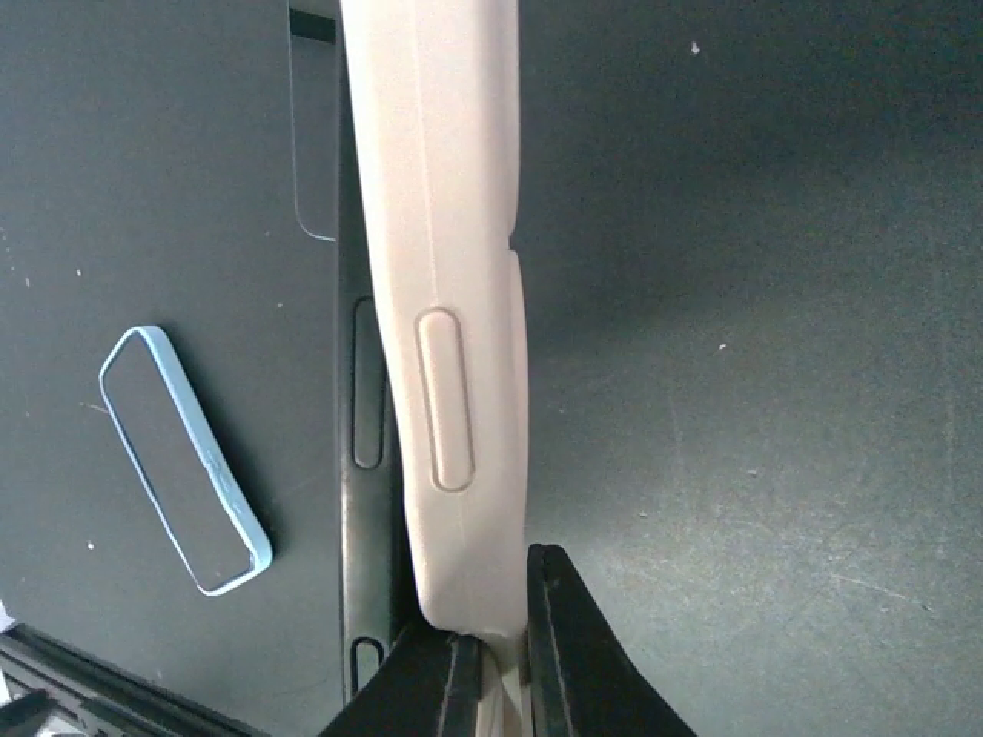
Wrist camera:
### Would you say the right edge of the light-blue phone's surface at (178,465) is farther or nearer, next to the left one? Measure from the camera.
nearer

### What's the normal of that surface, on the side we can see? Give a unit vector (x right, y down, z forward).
x=-0.52, y=0.23, z=-0.82

